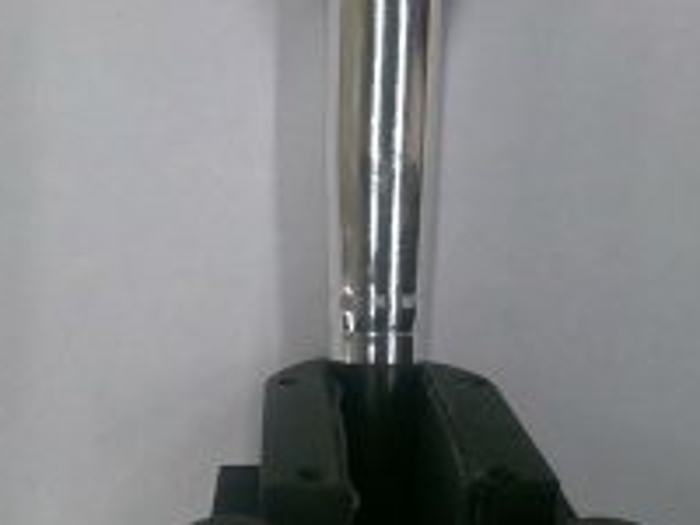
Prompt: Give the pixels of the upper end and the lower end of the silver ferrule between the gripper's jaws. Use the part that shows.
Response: column 390, row 0 and column 371, row 362

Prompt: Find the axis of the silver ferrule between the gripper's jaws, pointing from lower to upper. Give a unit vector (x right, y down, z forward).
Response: [0.04, -1.00, 0.05]

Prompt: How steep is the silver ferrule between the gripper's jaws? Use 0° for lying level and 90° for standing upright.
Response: 1°

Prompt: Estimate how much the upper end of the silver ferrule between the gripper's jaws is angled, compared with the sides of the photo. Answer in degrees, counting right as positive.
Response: 3

